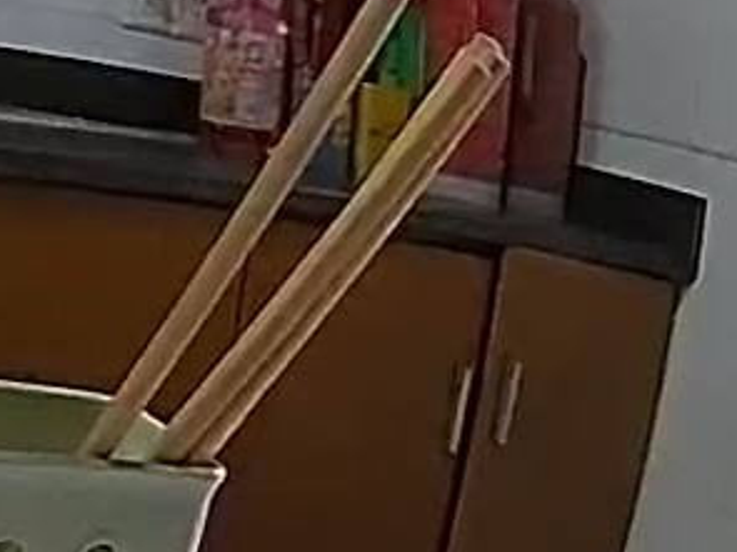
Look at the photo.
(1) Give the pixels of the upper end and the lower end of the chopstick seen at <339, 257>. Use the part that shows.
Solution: <495, 45> and <171, 465>
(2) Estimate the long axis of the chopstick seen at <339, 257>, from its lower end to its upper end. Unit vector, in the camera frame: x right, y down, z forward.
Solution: (0.64, -0.75, -0.16)
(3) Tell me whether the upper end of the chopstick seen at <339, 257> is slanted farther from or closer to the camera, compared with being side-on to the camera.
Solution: Closer
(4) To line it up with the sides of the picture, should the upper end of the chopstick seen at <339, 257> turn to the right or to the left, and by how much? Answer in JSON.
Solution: {"turn": "left", "degrees": 38}
